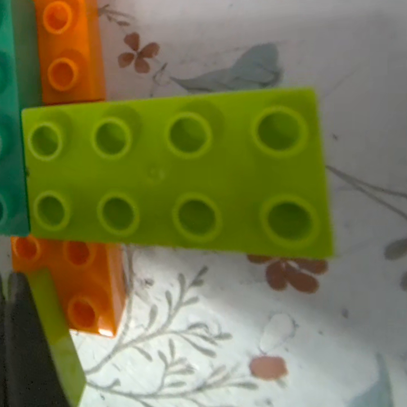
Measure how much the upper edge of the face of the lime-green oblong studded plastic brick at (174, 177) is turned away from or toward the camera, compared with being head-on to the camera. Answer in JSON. {"direction": "toward", "degrees": 13}
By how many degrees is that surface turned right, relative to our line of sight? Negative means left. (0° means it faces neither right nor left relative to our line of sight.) -3
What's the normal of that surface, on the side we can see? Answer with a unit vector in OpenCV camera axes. (0.00, 0.28, -0.96)
